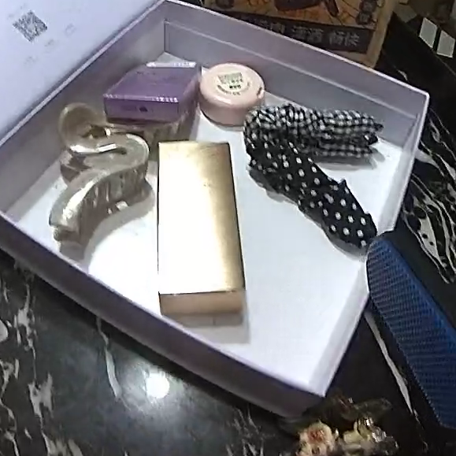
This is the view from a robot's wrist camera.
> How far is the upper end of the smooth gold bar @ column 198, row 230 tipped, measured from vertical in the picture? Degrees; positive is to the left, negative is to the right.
2
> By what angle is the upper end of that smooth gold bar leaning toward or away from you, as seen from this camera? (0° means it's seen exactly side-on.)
30 degrees away.
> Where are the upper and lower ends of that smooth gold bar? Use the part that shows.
column 195, row 141 and column 201, row 319
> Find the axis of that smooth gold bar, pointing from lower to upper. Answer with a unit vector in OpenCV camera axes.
x=-0.07, y=-0.87, z=0.49
